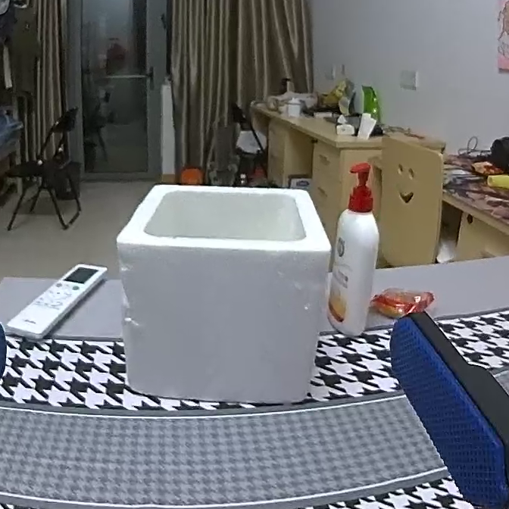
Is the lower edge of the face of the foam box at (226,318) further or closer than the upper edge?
Further
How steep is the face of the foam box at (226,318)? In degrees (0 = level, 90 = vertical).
90 deg
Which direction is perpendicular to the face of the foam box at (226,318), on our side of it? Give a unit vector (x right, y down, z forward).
(0.01, 0.40, -0.92)
